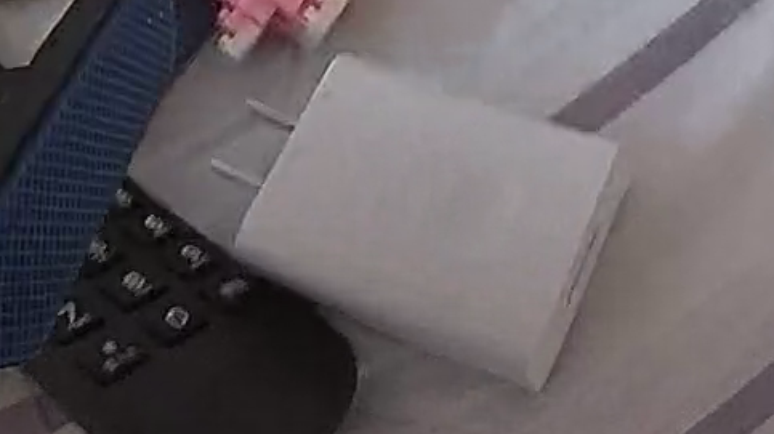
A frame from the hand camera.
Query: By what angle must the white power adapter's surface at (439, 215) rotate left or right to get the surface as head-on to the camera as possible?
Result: Turn it 11° right
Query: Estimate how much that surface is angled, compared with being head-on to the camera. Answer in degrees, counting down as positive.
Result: -17
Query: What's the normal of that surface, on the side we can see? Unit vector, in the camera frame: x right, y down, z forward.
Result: x=-0.22, y=-0.29, z=-0.93
